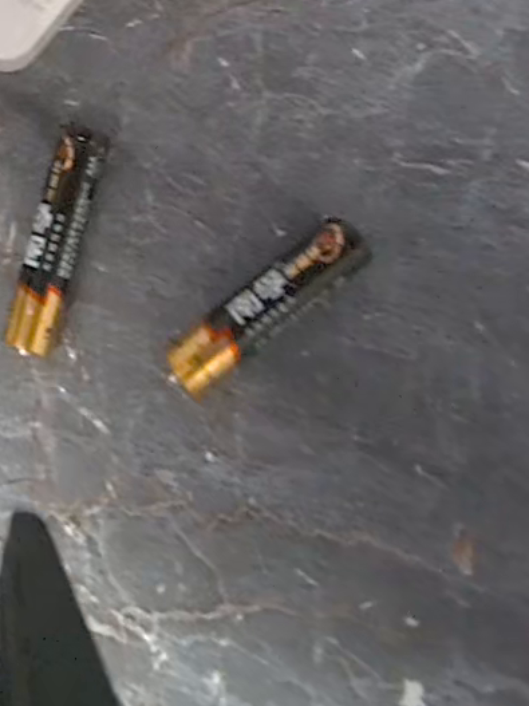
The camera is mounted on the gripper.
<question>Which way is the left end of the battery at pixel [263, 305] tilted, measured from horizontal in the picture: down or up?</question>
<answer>Down.</answer>
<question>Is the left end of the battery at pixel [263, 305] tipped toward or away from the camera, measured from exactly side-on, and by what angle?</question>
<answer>8 degrees toward.</answer>
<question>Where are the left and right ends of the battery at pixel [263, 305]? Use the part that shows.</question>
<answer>[174, 379] and [356, 229]</answer>
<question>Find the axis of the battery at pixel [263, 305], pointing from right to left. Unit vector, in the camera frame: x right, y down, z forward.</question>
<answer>x=-0.77, y=0.62, z=-0.11</answer>
